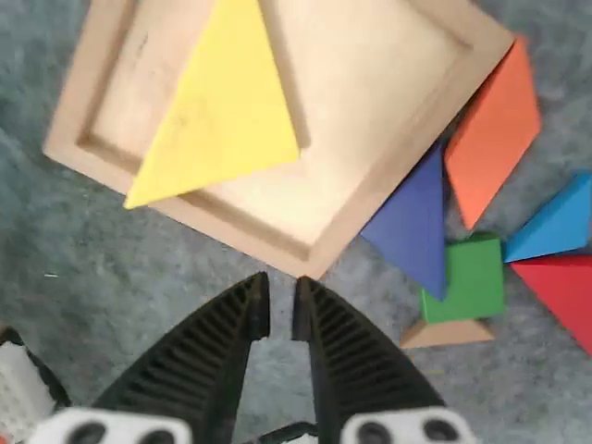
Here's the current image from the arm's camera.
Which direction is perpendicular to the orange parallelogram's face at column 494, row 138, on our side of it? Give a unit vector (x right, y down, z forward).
x=-0.04, y=0.53, z=-0.85
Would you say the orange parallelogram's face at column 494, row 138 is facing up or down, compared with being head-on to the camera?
Down.
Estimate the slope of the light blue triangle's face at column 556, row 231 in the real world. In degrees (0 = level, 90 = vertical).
0 degrees.
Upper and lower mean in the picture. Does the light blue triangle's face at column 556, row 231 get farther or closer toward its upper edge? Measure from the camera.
Closer.
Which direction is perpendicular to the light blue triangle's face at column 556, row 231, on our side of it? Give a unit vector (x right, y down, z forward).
x=-0.03, y=0.50, z=-0.86
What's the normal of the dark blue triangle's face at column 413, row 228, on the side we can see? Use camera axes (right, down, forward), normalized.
x=-0.19, y=0.31, z=-0.93
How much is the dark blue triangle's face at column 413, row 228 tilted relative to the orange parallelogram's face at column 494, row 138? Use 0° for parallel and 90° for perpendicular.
16 degrees.
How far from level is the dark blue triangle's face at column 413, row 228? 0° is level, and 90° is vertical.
15 degrees.
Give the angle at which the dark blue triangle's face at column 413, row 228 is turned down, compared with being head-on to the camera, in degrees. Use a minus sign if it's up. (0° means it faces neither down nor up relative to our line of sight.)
19
